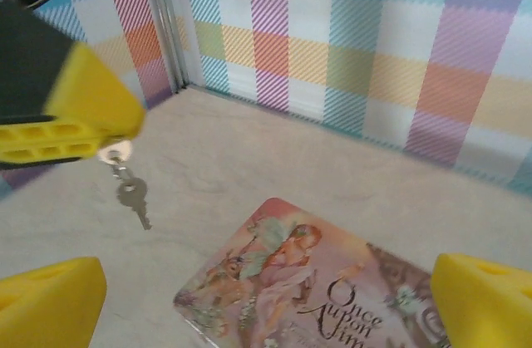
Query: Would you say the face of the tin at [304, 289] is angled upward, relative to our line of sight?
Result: Yes.
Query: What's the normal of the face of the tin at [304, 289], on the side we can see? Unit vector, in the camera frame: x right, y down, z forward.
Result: (-0.05, -0.72, -0.70)
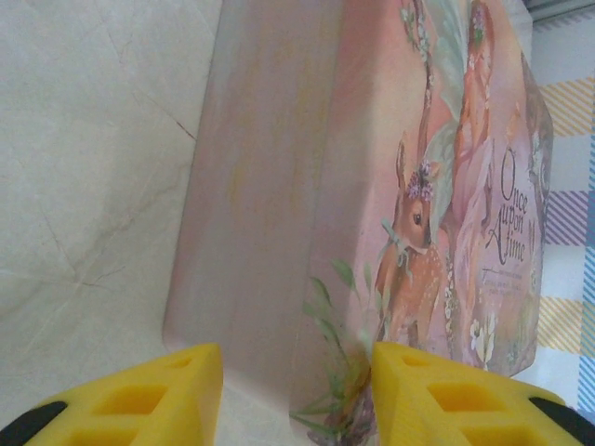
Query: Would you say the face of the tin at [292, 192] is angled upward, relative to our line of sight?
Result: Yes.
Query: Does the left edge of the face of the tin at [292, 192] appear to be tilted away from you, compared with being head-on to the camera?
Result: Yes.
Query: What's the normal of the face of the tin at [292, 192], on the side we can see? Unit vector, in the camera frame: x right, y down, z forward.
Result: (-0.66, -0.19, -0.73)
